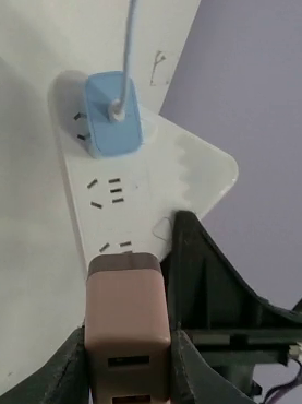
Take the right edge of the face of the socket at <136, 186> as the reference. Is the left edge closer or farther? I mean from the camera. Closer.
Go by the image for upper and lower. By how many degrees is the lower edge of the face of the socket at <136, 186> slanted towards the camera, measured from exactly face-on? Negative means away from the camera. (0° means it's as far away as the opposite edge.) -2
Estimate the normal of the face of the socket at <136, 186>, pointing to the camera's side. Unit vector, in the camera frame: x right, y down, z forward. [0.28, 0.07, -0.96]
